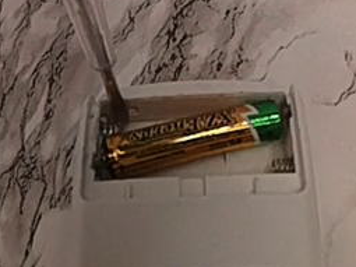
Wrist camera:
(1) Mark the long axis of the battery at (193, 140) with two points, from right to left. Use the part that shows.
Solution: (290, 117) and (96, 165)
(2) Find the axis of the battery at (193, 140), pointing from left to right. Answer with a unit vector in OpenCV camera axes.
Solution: [0.97, -0.25, 0.06]
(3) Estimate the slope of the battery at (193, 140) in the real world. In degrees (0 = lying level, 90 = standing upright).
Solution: 17°
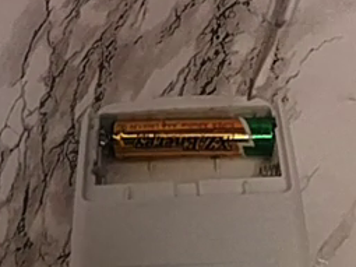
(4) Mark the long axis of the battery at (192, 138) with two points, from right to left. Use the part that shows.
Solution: (274, 136) and (111, 143)
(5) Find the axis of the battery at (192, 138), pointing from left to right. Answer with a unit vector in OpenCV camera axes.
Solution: [1.00, -0.05, -0.09]
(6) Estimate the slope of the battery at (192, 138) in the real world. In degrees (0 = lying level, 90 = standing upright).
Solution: 12°
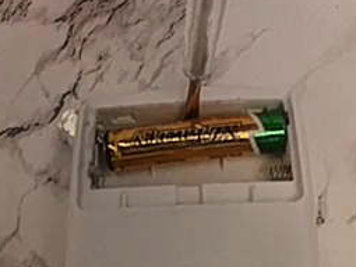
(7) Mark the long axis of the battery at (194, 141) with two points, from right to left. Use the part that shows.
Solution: (289, 130) and (100, 155)
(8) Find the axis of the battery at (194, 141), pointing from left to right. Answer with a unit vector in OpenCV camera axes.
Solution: [0.99, -0.14, 0.00]
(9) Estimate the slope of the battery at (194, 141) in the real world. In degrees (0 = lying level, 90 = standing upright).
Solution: 6°
